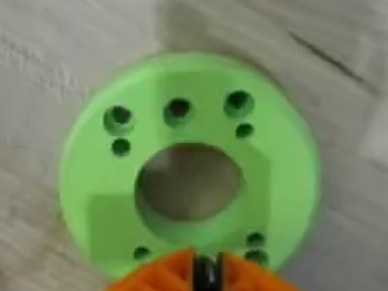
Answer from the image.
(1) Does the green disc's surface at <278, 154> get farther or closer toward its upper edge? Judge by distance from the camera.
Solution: Closer.
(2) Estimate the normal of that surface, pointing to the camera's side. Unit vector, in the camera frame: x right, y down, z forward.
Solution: (0.02, 0.32, -0.95)
